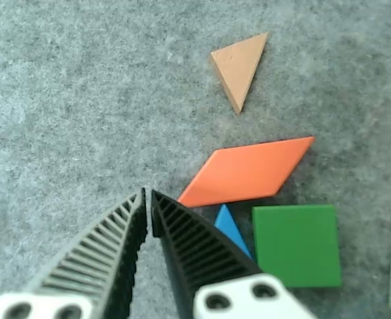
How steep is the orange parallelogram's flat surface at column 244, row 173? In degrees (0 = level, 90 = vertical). 8 degrees
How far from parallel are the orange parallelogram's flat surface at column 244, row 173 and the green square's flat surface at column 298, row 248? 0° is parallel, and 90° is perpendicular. 7 degrees
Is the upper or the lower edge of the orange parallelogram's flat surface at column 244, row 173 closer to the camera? the lower edge
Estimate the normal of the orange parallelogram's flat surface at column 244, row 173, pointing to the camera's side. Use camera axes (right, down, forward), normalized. x=-0.02, y=-0.30, z=-0.95
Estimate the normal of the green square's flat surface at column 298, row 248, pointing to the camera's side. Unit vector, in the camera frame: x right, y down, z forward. x=0.00, y=-0.18, z=-0.98
